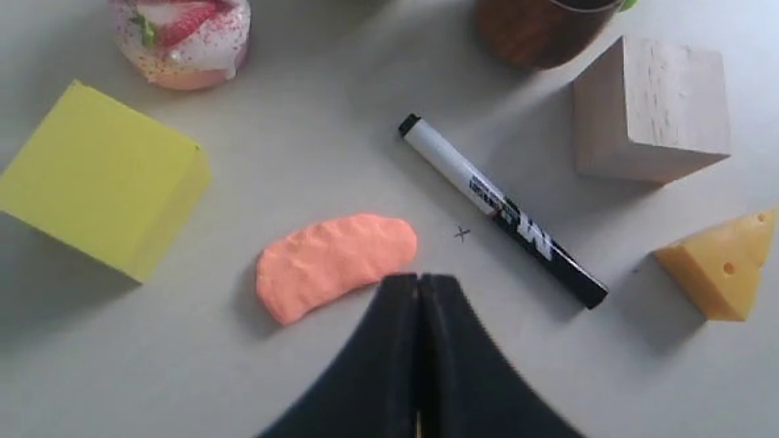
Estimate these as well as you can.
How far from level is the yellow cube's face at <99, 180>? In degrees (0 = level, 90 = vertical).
1 degree
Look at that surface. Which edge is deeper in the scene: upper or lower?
the upper edge
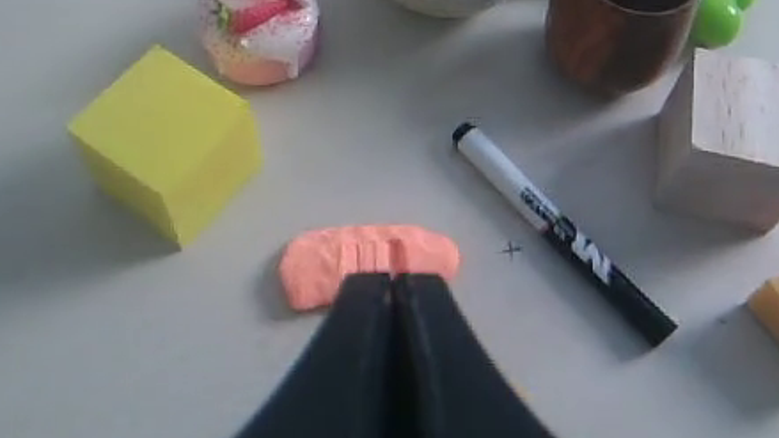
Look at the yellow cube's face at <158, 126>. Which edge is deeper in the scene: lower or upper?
the upper edge
